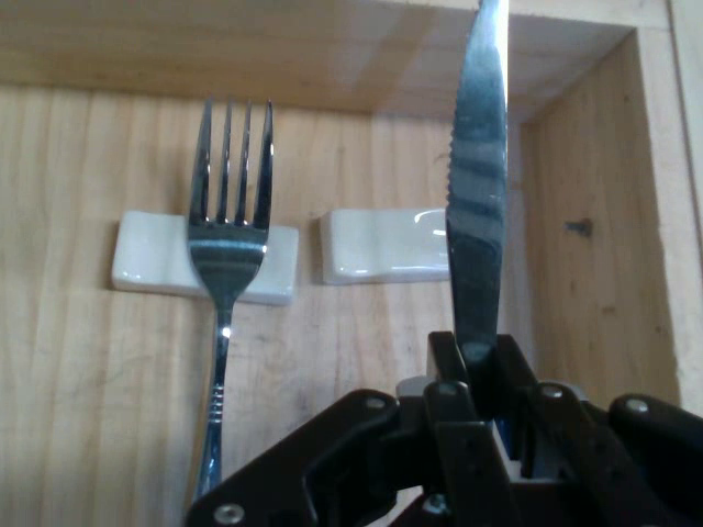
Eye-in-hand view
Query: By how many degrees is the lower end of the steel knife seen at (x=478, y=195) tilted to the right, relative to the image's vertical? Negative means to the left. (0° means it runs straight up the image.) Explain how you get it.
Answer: Ends: lower (x=474, y=378); upper (x=484, y=0)
Result: -2
